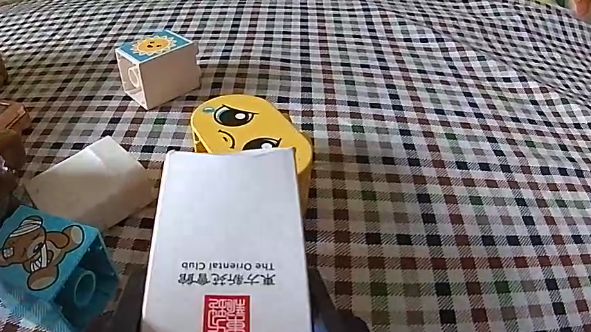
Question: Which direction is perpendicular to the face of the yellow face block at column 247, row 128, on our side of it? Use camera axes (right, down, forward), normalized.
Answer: (0.05, -0.75, -0.66)

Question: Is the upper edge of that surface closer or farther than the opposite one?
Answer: farther

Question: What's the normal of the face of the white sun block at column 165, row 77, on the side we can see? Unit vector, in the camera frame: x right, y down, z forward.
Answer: (0.69, 0.47, -0.54)

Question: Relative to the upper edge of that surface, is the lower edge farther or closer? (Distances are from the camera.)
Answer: farther

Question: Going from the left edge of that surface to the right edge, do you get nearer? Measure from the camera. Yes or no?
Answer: no

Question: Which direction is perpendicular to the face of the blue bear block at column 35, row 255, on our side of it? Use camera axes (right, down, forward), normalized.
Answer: (0.05, -0.75, -0.66)

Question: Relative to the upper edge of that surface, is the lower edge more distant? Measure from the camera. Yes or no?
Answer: no

